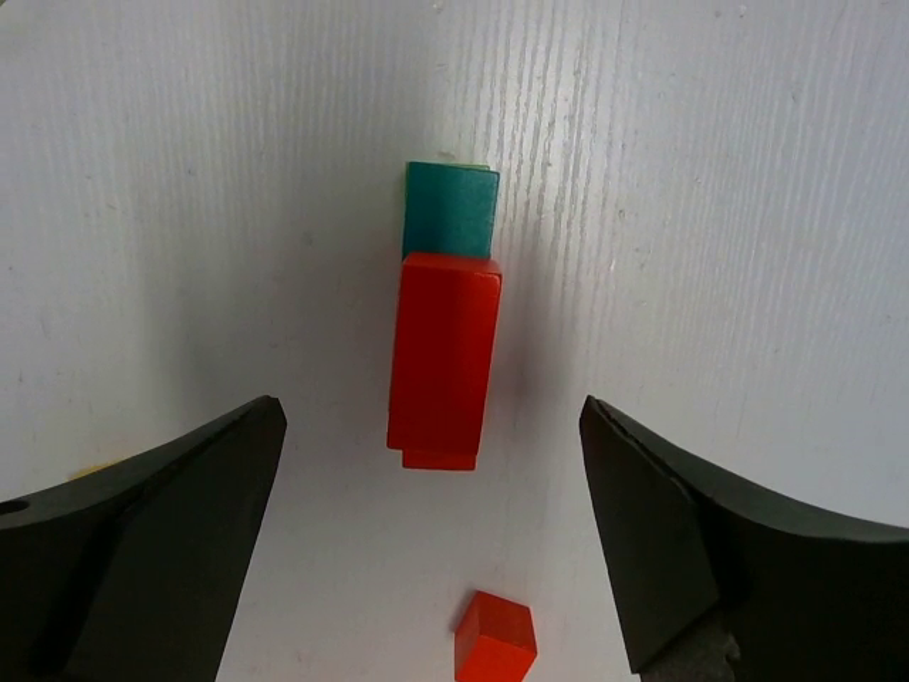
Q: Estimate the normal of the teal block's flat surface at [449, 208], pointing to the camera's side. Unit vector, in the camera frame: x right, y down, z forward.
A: (-0.04, 0.22, -0.97)
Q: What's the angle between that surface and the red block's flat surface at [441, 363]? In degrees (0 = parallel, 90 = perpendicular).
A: 3°
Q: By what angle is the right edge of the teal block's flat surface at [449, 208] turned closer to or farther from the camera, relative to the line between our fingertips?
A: 2° closer to the camera
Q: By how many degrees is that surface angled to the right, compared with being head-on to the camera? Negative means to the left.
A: -3
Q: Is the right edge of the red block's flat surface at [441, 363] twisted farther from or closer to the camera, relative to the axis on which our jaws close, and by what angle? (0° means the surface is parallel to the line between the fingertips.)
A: 1° closer to the camera
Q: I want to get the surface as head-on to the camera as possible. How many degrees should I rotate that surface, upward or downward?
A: turn it 18° upward
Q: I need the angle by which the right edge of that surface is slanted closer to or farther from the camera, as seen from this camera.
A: 3° closer to the camera
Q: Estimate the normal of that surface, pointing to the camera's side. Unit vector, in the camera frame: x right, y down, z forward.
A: (-0.03, 0.28, -0.96)
